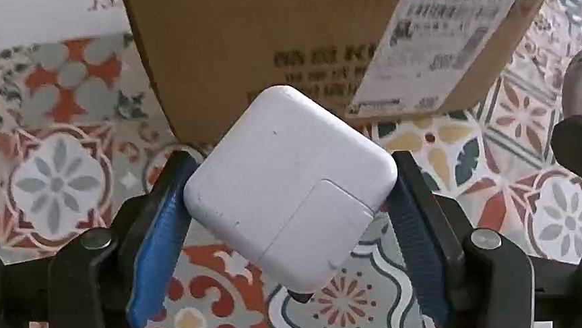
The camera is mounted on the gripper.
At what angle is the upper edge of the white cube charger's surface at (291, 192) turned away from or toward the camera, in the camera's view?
away by 10°
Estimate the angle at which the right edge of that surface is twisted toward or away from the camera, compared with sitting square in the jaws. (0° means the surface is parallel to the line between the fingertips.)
away by 3°
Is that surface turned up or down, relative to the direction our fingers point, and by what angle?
up by 44°
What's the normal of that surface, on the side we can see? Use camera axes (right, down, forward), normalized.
[0.07, -0.24, -0.97]
